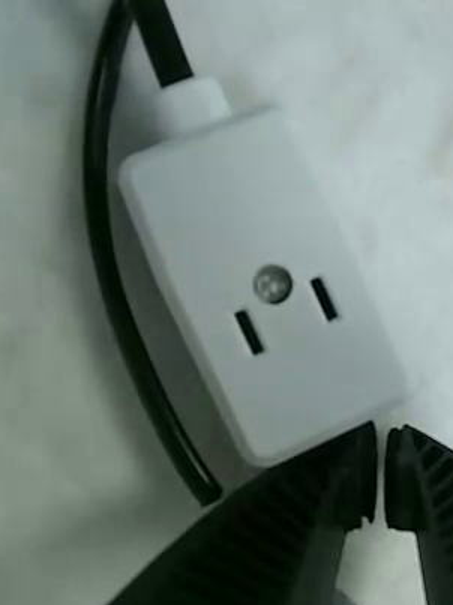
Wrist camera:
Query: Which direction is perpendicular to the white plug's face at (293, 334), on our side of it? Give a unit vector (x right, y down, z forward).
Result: x=-0.05, y=-0.06, z=-1.00
